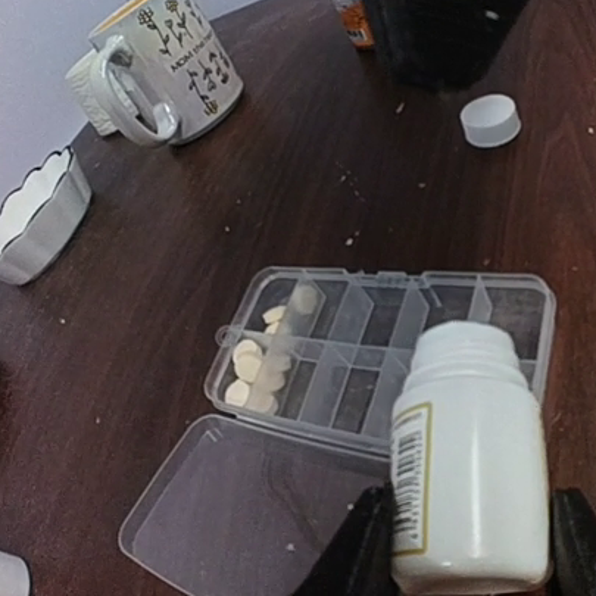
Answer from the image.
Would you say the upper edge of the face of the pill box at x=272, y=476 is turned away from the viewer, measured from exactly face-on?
Yes
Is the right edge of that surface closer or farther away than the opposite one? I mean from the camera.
Closer
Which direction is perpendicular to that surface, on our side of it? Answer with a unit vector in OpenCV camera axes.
(-0.50, -0.53, -0.68)
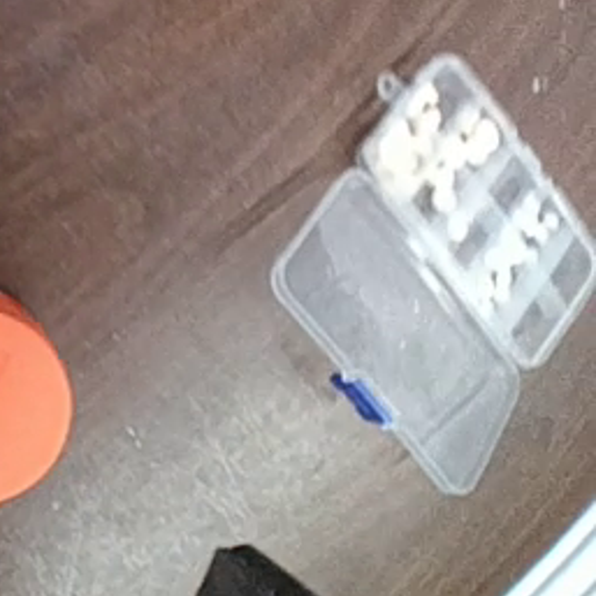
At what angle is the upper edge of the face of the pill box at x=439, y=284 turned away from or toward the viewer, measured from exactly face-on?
5 deg toward
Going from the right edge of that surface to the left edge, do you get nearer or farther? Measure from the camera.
Nearer
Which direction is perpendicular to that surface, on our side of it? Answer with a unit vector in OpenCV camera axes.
(0.36, 0.10, -0.93)
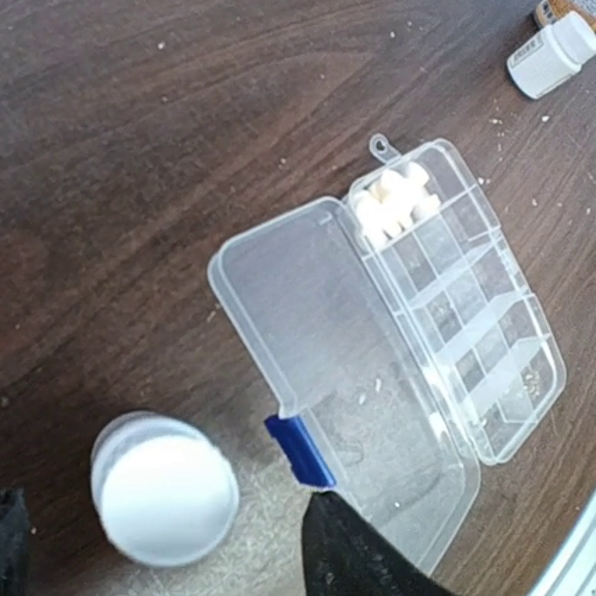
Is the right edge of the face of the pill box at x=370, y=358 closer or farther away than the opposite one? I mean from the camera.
Farther away
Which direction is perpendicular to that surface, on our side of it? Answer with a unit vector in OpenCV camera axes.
(0.36, -0.15, -0.92)
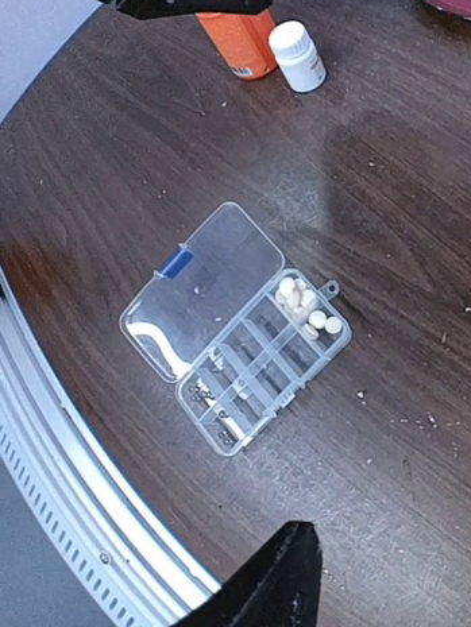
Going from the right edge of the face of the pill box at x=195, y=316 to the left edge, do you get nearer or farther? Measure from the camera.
Farther
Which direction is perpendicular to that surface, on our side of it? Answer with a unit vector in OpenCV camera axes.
(-0.49, -0.22, -0.84)
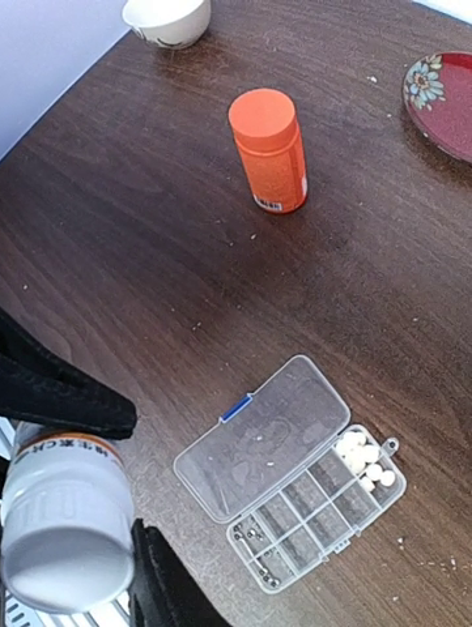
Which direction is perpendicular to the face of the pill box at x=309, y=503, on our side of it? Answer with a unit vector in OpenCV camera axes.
(-0.20, -0.37, -0.91)
